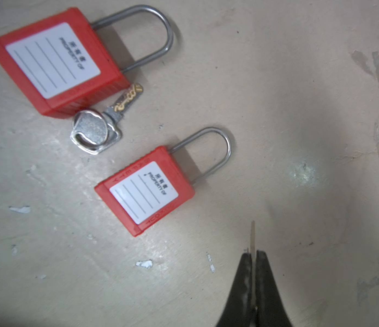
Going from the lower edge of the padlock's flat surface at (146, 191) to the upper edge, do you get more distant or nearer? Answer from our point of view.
Nearer.
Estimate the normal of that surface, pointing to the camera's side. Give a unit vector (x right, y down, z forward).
[0.00, 0.11, -0.99]
